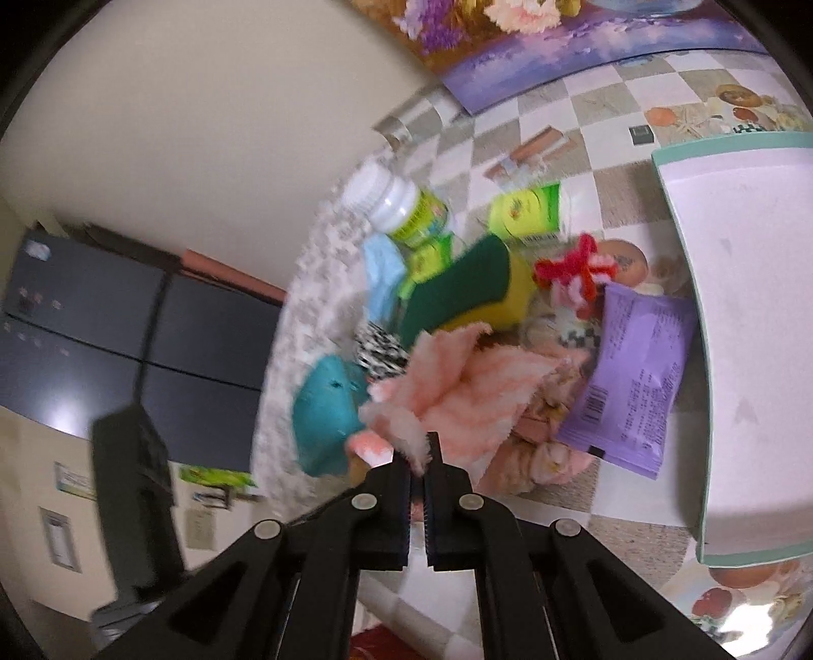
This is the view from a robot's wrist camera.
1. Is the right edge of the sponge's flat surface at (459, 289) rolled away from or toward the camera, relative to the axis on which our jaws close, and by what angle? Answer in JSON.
{"direction": "toward", "degrees": 46}
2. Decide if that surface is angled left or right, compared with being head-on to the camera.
left
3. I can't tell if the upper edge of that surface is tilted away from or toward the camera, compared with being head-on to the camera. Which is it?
away
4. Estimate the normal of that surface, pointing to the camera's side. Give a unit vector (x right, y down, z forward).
x=-0.73, y=-0.47, z=-0.50
